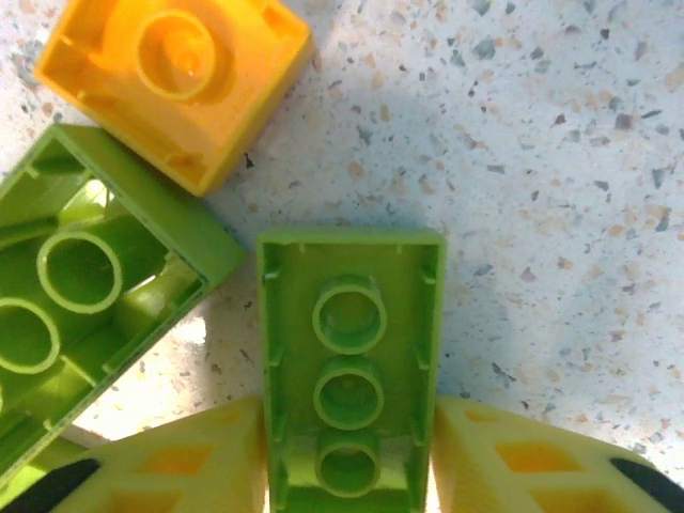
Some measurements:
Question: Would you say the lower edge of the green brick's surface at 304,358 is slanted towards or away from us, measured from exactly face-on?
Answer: Away.

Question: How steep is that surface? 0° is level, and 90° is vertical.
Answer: 1 degree.

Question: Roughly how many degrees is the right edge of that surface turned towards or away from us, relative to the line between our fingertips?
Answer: Towards by 1 degree.

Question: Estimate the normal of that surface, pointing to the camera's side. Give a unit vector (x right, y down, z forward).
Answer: [-0.02, 0.22, -0.97]

